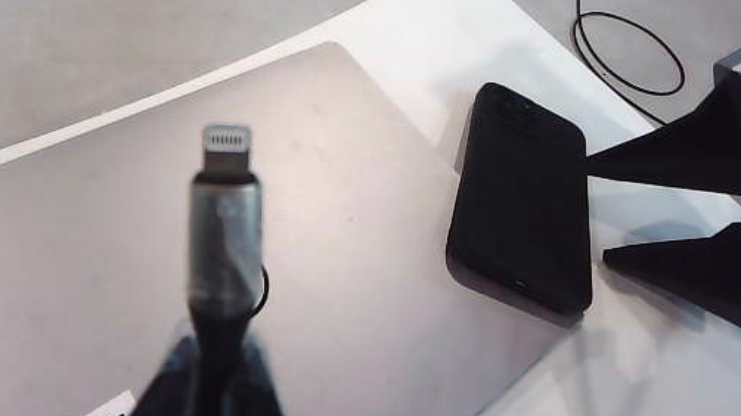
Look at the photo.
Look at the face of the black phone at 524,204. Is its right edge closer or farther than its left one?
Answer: Farther.
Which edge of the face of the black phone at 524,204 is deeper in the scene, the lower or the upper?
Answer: Upper.
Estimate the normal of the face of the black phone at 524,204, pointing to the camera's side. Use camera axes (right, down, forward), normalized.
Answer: (0.44, -0.56, -0.70)
